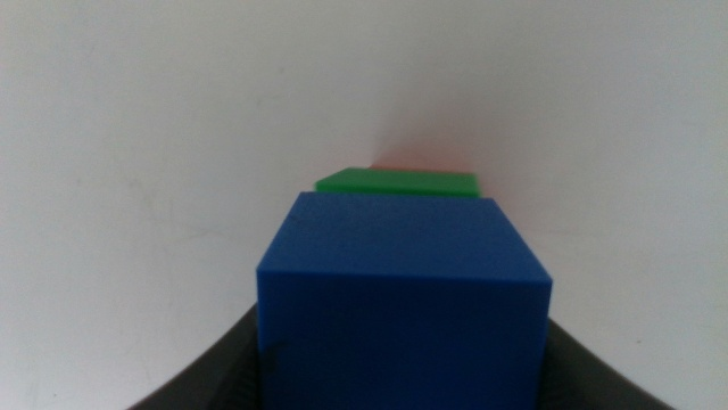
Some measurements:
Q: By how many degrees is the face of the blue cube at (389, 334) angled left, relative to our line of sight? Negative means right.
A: -3
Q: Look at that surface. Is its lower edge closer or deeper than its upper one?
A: Deeper.
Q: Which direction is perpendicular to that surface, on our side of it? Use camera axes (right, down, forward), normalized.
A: x=0.00, y=0.16, z=-0.99
